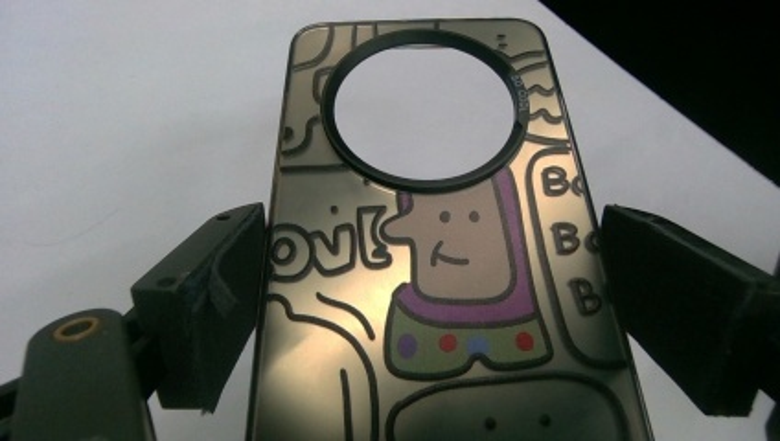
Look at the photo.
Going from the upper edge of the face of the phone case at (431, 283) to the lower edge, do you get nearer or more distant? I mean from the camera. nearer
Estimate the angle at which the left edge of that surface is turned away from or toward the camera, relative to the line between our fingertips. away by 2 degrees
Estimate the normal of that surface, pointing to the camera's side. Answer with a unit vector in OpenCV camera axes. (-0.03, -0.41, -0.91)
